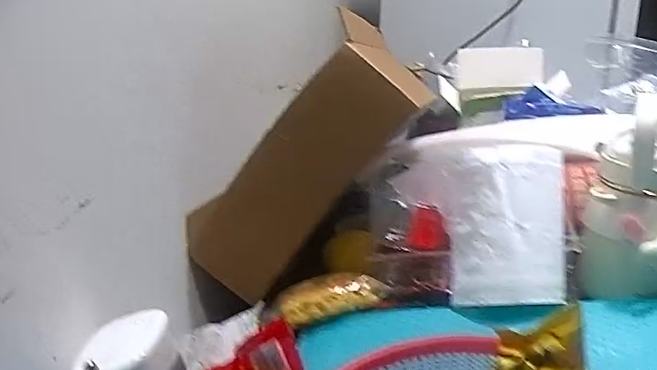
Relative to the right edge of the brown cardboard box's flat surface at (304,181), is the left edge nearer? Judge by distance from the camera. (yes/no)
No
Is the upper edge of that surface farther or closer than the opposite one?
Closer
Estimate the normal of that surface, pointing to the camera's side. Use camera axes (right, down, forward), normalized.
(-0.14, 0.26, -0.95)
